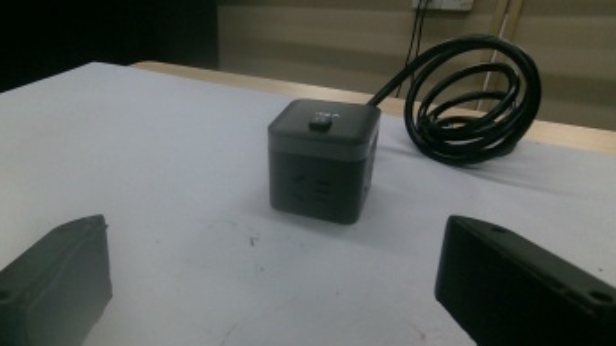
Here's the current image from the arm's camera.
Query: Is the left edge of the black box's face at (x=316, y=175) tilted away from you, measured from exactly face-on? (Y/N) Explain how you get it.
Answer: Normal (right, down, forward): [-0.27, 0.47, -0.84]
Result: Y
